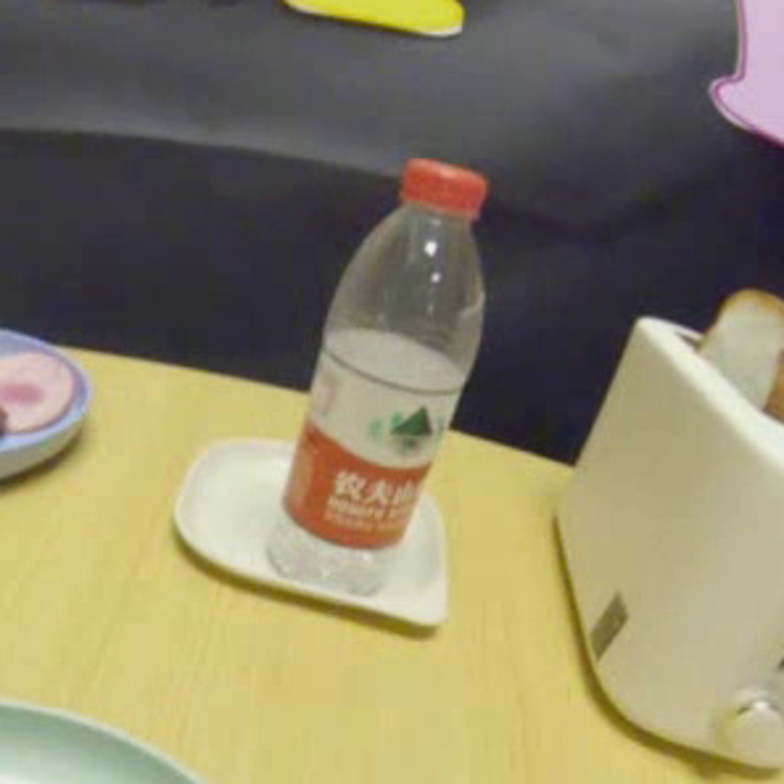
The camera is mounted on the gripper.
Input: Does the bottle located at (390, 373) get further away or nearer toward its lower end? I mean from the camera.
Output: Further away.
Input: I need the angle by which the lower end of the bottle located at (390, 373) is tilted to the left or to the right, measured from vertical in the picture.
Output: 16° left.
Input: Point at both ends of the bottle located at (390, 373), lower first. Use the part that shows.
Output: (318, 586) and (444, 163)
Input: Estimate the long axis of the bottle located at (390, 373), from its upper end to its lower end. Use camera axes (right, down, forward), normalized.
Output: (-0.28, 0.92, 0.29)
